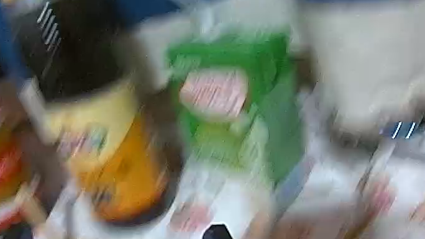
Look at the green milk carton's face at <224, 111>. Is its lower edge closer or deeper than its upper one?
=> deeper
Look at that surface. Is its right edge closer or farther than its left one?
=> closer
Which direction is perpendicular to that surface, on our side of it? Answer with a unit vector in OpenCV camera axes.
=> [-0.60, 0.47, -0.65]
